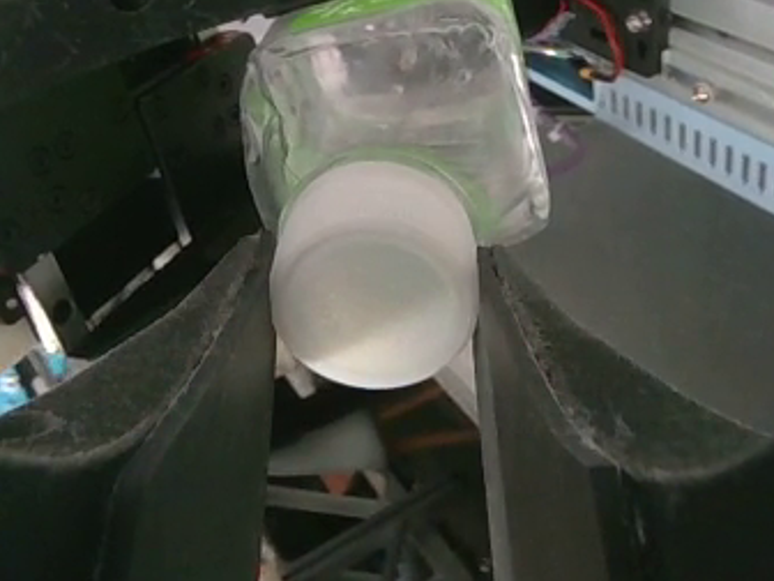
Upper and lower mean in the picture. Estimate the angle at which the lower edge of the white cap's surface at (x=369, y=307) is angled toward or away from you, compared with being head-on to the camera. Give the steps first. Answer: Normal (right, down, forward): (0.06, 0.44, -0.90)
Result: away from me by 27°
